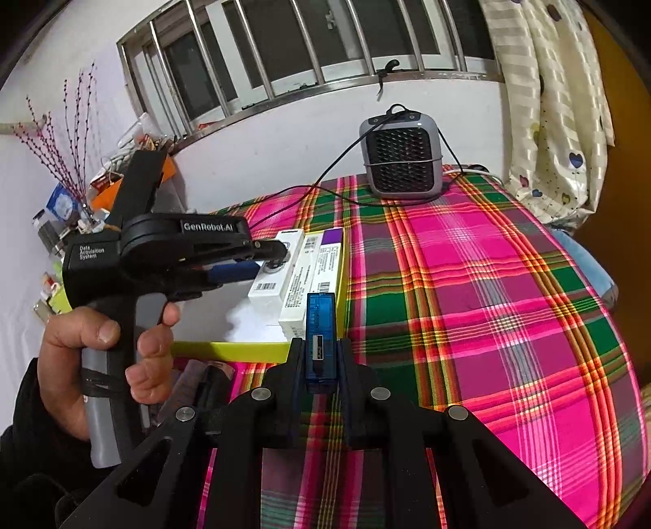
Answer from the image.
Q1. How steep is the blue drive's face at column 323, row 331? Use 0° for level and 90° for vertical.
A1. 12 degrees

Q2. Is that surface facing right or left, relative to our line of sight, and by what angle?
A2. Left by 5 degrees

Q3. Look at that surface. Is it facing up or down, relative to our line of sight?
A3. Up

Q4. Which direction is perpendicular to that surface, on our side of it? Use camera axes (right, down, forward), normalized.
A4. x=-0.06, y=-0.76, z=-0.65

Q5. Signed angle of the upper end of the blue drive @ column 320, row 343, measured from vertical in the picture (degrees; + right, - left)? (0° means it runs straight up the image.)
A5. 1

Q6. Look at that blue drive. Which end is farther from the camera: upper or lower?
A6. Upper

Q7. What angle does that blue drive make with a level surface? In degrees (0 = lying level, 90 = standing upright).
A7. 2 degrees

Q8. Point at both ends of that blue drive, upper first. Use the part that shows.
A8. column 321, row 293 and column 319, row 393

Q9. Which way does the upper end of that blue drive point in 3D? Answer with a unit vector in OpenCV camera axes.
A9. x=0.00, y=-0.64, z=0.77

